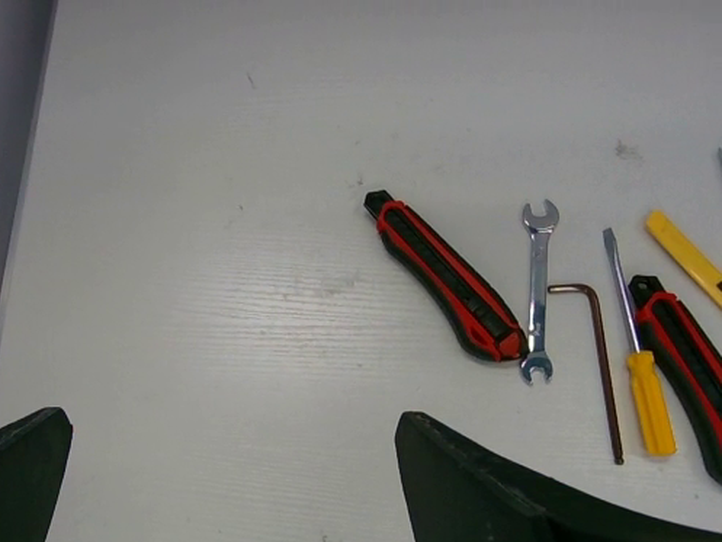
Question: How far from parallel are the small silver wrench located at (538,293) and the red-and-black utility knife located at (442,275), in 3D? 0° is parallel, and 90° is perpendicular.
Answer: 41°

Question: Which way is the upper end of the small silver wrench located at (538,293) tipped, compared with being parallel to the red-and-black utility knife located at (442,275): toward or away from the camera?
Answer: away from the camera

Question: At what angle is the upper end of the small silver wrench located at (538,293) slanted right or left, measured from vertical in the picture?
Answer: 2° right

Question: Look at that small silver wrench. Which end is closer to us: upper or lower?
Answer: the lower end

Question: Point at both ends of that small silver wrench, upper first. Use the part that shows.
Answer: (540,200) and (535,384)

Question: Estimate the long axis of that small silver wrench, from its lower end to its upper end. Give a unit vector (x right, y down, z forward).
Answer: (0.07, -0.93, 0.35)

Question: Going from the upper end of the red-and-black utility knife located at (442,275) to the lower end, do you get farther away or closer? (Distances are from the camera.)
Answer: closer

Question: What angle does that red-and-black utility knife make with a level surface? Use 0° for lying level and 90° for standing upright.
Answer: 2°

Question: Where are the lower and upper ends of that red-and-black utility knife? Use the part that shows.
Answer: (516,362) and (371,191)

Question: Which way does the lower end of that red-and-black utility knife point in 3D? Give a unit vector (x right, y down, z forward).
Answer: (0.60, 0.75, -0.30)

